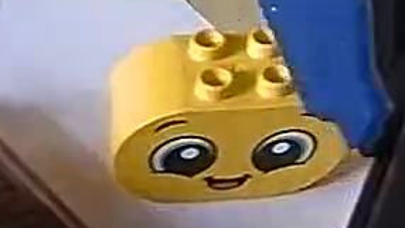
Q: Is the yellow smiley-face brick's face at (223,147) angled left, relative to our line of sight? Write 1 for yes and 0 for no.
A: 0
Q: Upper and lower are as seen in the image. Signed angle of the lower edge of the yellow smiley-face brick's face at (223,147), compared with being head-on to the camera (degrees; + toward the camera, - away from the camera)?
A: -46
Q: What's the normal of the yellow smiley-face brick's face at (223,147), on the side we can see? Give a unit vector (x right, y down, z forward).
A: x=0.12, y=0.69, z=-0.71
